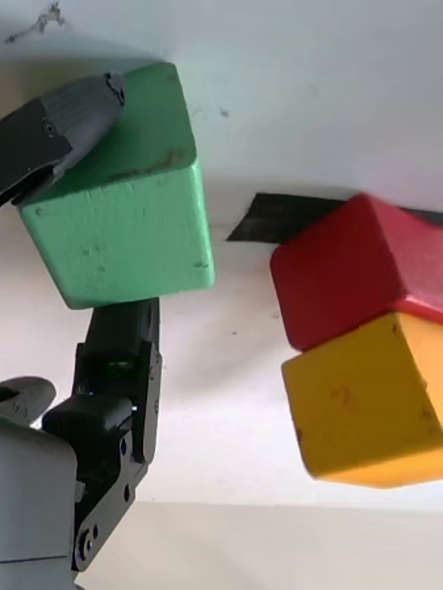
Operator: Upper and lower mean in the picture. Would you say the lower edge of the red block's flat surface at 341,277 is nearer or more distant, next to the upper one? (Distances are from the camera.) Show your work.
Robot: Normal (right, down, forward): [-0.74, -0.24, -0.63]
Result: Nearer.
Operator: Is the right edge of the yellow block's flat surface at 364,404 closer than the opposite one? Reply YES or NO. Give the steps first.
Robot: Normal (right, down, forward): [-0.74, -0.19, -0.65]
Result: YES
